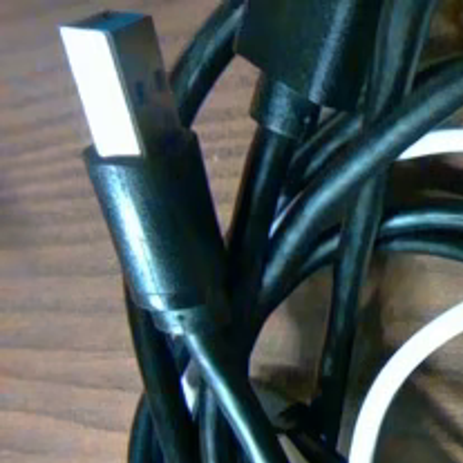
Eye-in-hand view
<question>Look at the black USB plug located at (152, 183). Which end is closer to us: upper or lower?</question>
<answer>The upper end.</answer>
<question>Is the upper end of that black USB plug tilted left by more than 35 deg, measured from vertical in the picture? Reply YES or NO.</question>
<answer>NO</answer>
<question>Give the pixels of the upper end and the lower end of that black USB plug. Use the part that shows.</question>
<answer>(101, 11) and (194, 331)</answer>
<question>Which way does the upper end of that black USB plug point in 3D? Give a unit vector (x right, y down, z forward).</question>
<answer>x=-0.15, y=-0.96, z=-0.25</answer>
